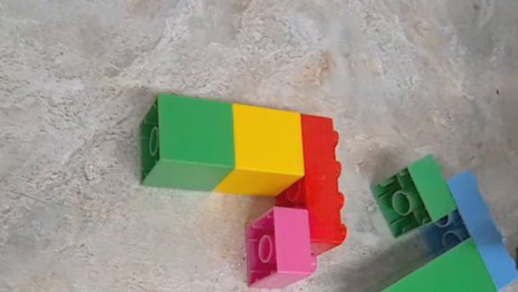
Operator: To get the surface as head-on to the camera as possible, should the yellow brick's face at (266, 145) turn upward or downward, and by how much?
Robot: turn it downward by 27 degrees
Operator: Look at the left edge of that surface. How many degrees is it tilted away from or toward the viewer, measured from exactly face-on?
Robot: toward the viewer by 29 degrees
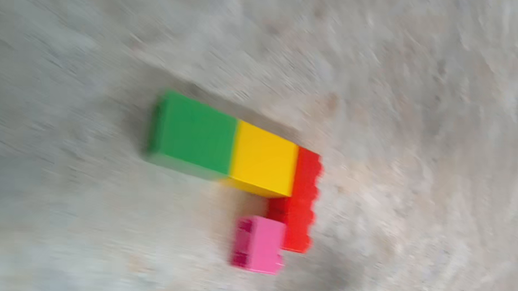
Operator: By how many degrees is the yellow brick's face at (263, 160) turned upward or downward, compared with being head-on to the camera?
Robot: upward by 7 degrees
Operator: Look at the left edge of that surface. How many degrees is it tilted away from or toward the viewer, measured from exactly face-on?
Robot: toward the viewer by 26 degrees
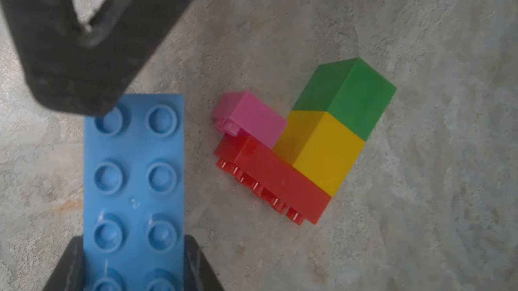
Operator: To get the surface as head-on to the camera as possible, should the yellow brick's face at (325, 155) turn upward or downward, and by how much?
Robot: turn it upward by 10 degrees
